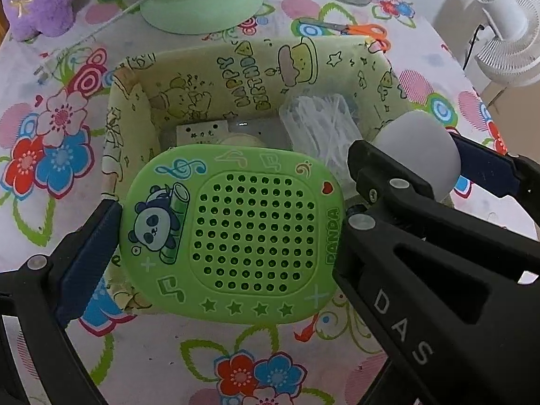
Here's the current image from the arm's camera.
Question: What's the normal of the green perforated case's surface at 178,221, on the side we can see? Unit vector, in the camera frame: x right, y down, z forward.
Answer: x=0.11, y=-0.24, z=-0.96

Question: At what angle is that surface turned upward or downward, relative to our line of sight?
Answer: Up by 10 degrees.

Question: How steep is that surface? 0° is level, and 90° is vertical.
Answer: 2 degrees.

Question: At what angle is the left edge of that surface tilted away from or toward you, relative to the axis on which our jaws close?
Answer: Away by 1 degree.

